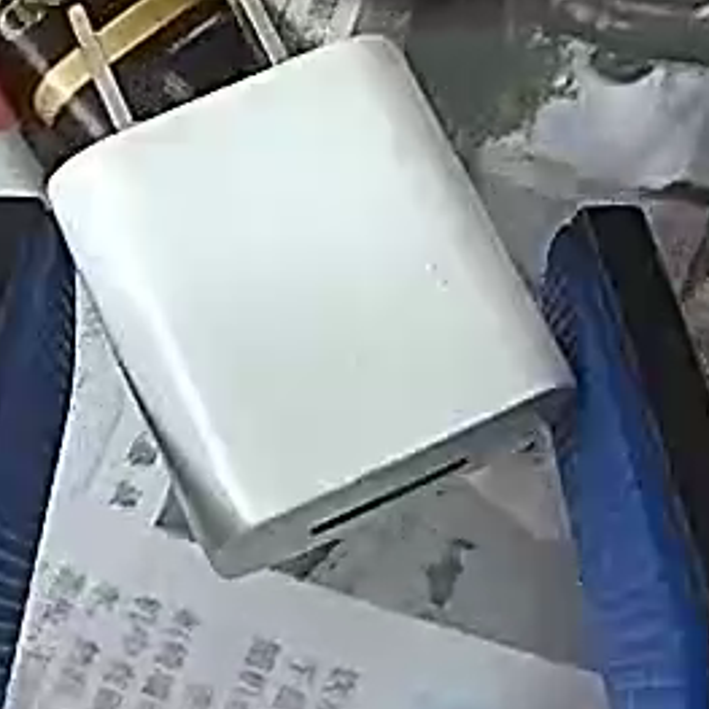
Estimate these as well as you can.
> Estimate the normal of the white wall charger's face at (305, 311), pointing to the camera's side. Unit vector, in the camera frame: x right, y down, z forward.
(-0.05, -0.17, -0.99)
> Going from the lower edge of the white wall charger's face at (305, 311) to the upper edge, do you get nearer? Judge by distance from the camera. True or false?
False.
